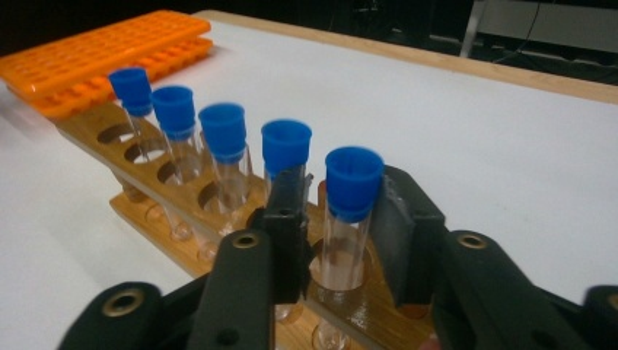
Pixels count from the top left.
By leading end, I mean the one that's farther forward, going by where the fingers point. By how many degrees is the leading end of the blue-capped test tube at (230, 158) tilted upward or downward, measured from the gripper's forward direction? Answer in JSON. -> {"direction": "down", "degrees": 66}
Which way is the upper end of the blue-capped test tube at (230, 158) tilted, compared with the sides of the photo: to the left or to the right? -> Left.
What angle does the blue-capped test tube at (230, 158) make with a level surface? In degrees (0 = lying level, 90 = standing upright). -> 85 degrees.
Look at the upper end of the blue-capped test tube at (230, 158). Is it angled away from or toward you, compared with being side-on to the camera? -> Toward.
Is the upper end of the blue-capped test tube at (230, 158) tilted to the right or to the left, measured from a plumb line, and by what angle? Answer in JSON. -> {"direction": "right", "degrees": 5}
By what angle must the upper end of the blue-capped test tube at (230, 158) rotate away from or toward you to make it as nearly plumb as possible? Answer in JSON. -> {"turn": "away", "degrees": 1}
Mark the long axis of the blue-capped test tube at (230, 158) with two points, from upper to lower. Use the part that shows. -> (221, 103) and (238, 211)
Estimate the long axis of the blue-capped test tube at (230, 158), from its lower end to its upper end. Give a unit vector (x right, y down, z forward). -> [0.04, -0.74, -0.67]
